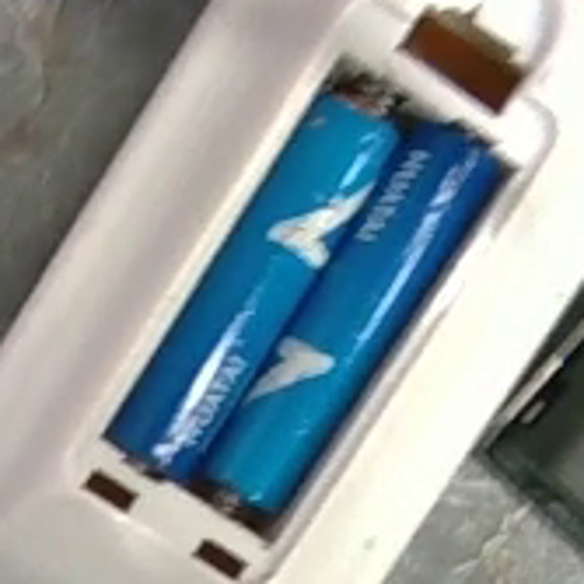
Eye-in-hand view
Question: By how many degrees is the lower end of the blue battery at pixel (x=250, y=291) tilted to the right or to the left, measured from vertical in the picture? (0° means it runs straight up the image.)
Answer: To the left by 32°

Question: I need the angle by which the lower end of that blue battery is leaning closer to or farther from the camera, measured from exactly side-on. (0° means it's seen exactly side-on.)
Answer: Closer to the camera by 10°

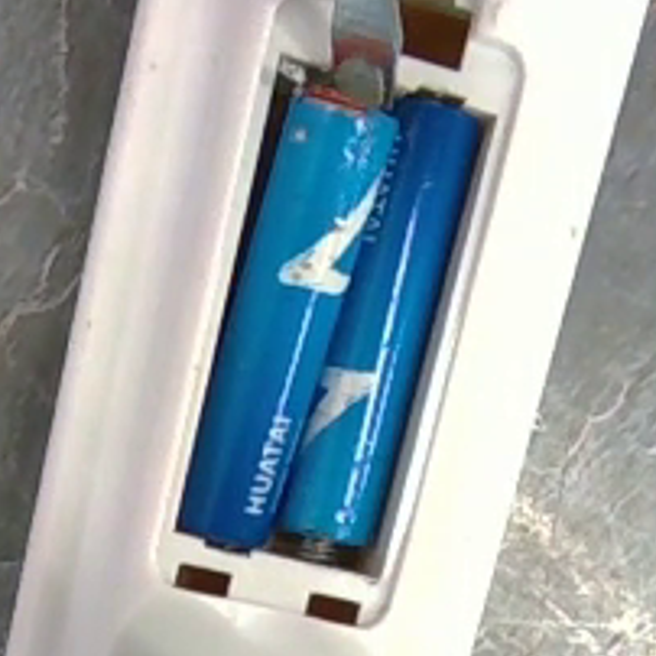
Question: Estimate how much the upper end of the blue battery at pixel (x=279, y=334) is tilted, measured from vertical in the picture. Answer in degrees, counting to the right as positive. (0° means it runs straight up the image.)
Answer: 17

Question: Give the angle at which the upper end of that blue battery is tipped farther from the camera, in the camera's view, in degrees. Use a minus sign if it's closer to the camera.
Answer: 5

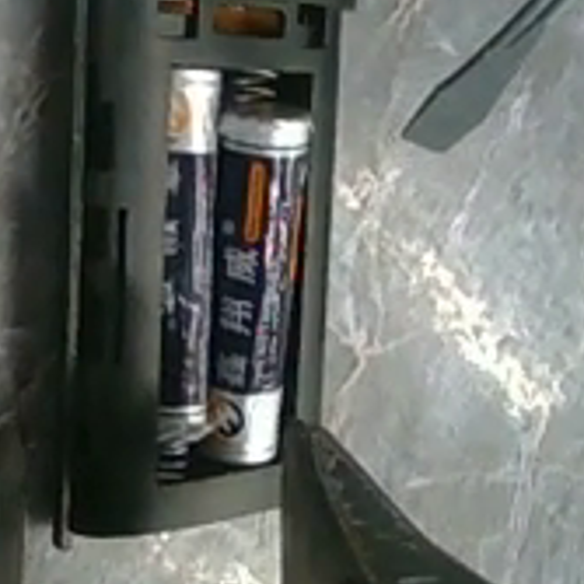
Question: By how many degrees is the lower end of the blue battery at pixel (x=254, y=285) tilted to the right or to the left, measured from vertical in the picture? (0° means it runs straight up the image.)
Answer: To the left by 4°

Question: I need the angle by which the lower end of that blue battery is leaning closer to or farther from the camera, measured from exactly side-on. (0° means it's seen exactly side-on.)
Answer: Farther from the camera by 8°

